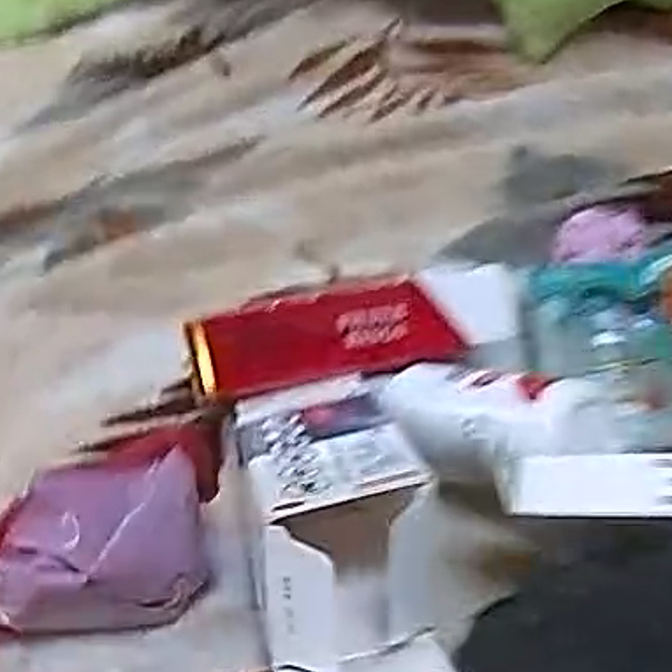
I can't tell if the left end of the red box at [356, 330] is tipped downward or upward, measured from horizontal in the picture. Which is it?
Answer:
down
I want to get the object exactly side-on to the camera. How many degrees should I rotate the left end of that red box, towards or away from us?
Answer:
turn it away from us by 2 degrees
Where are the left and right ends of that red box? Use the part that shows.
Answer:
[190, 366] and [523, 299]
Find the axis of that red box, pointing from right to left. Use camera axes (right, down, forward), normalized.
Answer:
[-0.98, 0.21, -0.01]
